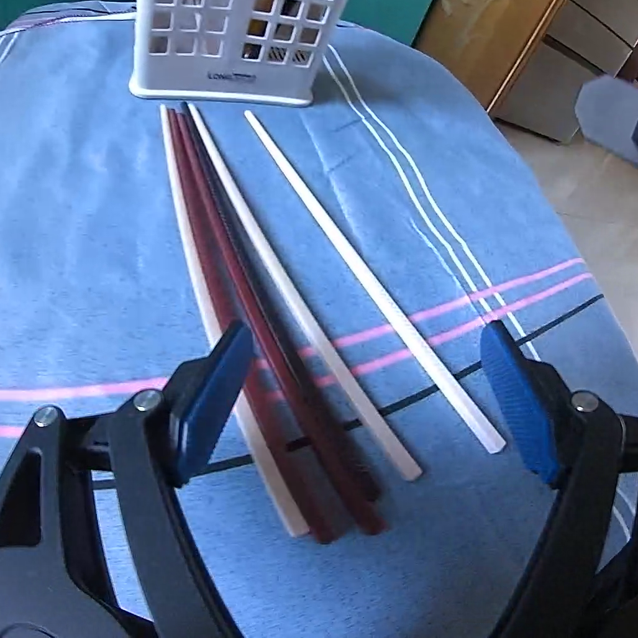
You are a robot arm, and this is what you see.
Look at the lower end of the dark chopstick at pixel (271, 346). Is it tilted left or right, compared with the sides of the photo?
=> Right.
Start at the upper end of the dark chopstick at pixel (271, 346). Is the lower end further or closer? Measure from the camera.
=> Closer.
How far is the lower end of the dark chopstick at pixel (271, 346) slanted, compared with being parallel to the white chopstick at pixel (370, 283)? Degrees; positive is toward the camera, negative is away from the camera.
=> 1
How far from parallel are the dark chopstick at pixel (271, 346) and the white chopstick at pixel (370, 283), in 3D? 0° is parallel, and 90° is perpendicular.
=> 5 degrees.
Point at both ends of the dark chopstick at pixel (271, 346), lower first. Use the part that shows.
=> (379, 532) and (190, 145)
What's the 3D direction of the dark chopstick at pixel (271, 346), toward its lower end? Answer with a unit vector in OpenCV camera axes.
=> (0.45, 0.84, -0.30)
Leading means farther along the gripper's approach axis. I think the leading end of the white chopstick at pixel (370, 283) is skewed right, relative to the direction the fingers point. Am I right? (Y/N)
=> N
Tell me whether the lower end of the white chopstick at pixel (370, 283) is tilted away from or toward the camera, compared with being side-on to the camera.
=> Toward.
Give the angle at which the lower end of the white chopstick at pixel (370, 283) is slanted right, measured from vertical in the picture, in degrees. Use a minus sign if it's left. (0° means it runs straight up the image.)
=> 37
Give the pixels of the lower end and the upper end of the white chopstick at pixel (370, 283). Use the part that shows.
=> (500, 450) and (245, 111)
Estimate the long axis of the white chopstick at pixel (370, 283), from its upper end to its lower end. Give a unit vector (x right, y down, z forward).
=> (0.53, 0.80, -0.27)
